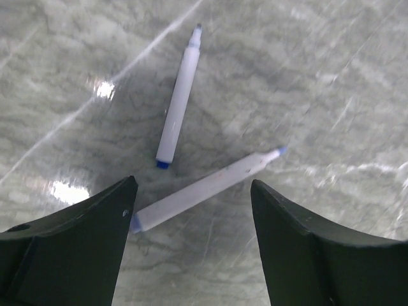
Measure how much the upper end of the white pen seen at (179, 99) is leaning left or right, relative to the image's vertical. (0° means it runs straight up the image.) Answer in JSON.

{"direction": "right", "degrees": 15}

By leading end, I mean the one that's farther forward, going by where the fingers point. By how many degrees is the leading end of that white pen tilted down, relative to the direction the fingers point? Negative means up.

-46

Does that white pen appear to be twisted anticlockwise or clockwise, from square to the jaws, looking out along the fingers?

clockwise

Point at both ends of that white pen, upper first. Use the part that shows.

(200, 23) and (161, 167)

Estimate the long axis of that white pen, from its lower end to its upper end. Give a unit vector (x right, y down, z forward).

x=0.27, y=-0.96, z=-0.10

